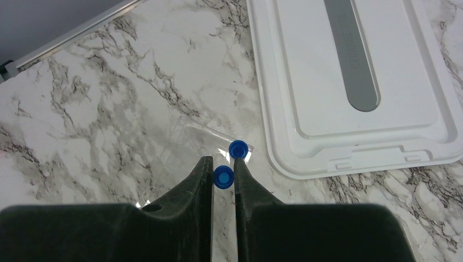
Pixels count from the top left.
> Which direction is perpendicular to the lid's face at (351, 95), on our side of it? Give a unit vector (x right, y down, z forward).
(0.02, -0.25, -0.97)
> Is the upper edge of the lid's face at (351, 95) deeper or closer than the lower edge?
deeper
